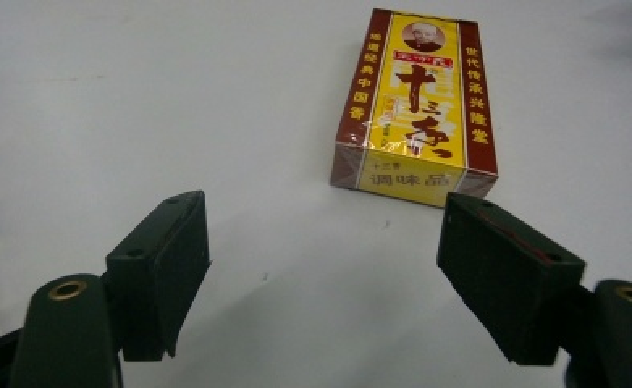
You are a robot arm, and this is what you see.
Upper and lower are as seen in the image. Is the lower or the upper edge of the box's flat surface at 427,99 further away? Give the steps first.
Normal (right, down, forward): (0.07, -0.62, -0.78)
Result: the upper edge
